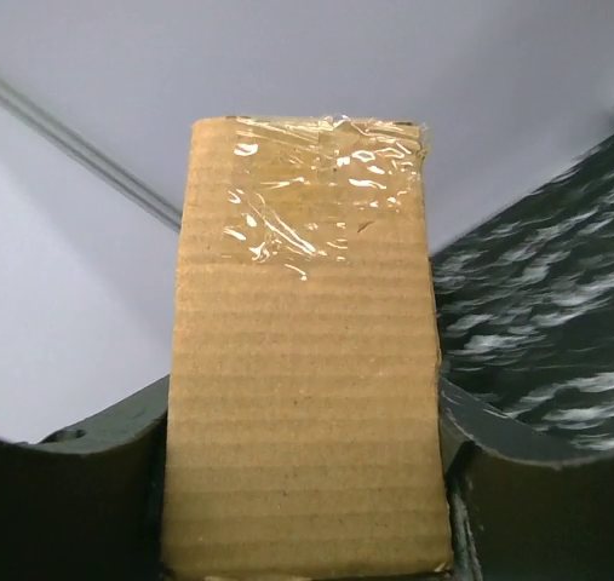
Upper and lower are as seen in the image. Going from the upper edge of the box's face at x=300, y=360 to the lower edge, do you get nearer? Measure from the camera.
Yes.
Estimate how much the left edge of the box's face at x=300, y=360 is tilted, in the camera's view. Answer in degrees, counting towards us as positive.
3
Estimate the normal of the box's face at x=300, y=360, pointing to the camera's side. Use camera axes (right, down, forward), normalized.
x=0.06, y=-0.30, z=-0.95
